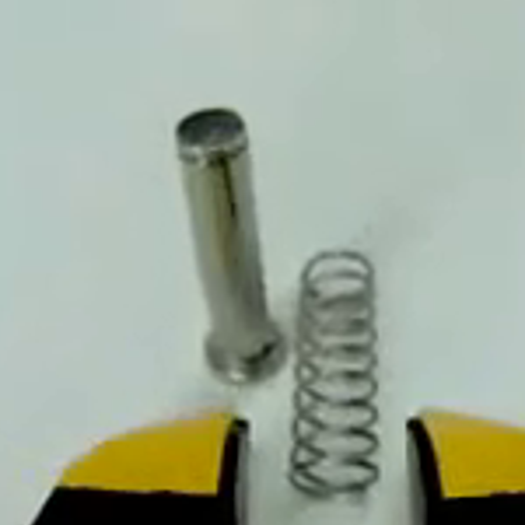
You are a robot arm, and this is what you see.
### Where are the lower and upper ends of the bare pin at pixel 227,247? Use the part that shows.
248,384 and 209,109

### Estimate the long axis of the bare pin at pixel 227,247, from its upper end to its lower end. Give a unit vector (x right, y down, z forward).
x=0.06, y=0.67, z=0.74

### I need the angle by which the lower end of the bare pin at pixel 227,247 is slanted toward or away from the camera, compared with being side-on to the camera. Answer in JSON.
{"direction": "away", "degrees": 48}

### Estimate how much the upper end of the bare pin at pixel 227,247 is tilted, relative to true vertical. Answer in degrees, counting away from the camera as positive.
-2

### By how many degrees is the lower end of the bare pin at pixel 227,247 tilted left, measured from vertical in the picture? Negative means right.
-8

